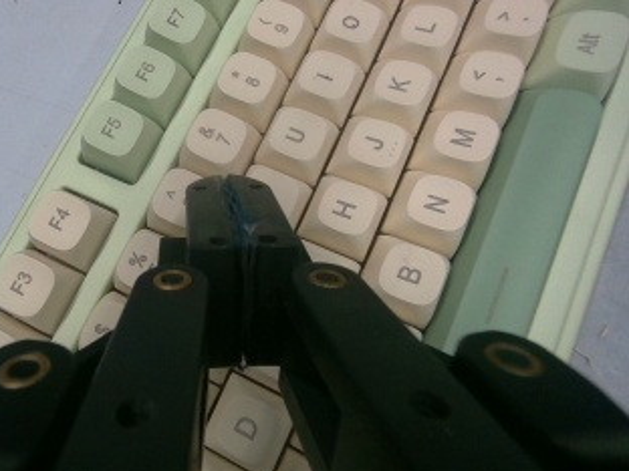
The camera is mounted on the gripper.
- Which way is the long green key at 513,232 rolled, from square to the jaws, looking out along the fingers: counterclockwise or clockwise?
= Clockwise.
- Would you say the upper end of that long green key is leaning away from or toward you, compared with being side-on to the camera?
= Away from me.
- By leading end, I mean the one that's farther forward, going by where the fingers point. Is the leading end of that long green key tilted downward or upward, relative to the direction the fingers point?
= Upward.
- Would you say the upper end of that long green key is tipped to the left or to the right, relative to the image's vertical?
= To the right.
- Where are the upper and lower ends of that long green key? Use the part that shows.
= 569,90 and 463,358
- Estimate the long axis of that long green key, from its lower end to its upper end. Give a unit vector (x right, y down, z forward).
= x=0.41, y=-0.86, z=0.30
